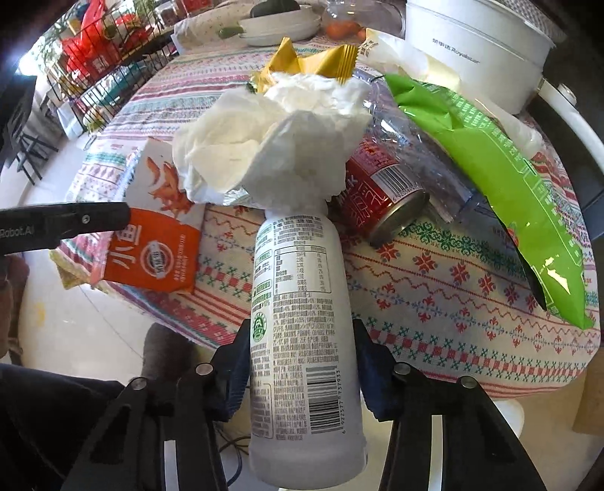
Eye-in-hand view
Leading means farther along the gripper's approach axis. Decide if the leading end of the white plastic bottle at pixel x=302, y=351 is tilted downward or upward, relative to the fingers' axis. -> upward
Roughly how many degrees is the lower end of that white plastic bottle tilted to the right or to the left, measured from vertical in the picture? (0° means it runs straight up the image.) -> to the right by 3°
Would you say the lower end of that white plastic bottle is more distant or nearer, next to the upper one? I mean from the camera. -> nearer
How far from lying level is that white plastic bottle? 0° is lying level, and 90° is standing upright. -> 14°
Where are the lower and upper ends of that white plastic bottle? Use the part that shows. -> x=310, y=489 and x=294, y=209
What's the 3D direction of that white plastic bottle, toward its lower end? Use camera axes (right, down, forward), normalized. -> x=0.05, y=0.80, z=-0.60
